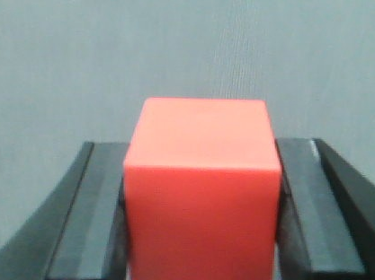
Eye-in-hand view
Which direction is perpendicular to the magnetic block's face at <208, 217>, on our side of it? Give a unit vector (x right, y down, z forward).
[-0.03, 0.52, -0.85]
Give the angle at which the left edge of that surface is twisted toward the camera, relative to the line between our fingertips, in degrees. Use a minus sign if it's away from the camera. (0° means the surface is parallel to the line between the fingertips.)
-1
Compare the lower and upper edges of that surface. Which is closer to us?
the upper edge
